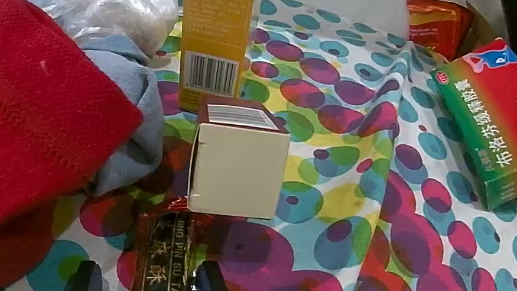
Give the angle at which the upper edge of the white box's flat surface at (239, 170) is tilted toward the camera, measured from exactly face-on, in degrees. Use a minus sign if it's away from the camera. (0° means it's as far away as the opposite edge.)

16

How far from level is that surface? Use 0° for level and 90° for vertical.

57°

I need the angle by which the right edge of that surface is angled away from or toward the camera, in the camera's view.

5° away

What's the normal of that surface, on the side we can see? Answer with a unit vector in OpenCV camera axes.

[0.14, 0.21, -0.97]

